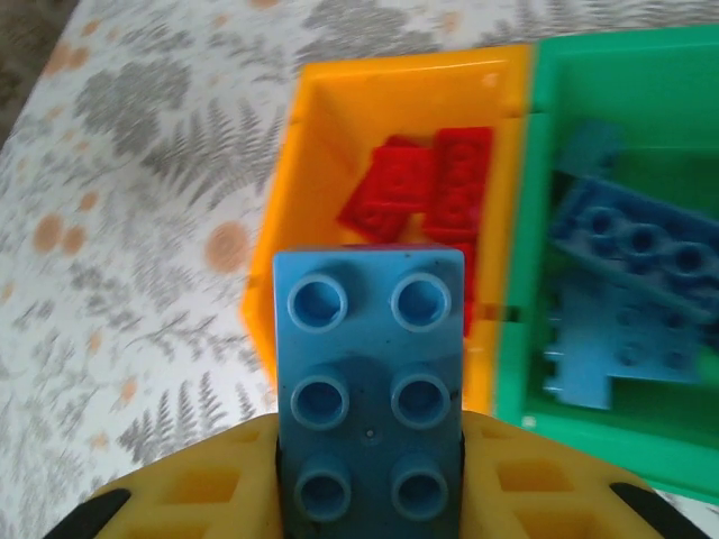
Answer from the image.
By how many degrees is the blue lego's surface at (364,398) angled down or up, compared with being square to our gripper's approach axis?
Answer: 22 degrees up
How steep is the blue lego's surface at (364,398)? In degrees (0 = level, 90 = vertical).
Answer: 27 degrees
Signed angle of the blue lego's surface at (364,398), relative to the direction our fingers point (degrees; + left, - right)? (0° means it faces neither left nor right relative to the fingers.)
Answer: 1
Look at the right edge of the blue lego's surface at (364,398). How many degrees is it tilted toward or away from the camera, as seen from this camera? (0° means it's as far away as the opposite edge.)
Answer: 1 degree toward the camera
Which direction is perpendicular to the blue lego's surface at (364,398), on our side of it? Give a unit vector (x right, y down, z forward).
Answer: x=-0.03, y=0.05, z=-1.00
